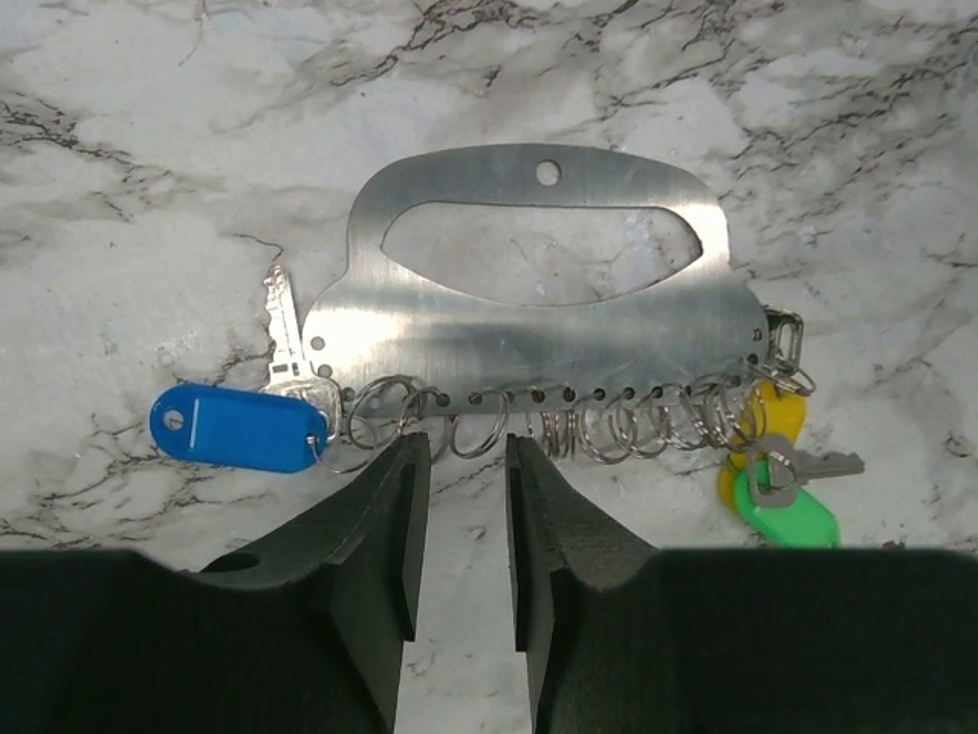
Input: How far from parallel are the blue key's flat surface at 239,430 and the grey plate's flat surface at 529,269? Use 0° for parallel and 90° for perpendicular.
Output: 3 deg
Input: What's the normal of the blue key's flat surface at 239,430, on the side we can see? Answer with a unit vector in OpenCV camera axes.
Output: (0.15, 0.00, -0.99)
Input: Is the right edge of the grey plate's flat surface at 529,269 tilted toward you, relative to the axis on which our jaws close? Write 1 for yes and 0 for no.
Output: 0
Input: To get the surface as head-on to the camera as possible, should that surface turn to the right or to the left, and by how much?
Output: turn it left by 14 deg
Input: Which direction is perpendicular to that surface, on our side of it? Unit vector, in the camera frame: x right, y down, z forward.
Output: (0.18, 0.03, -0.98)
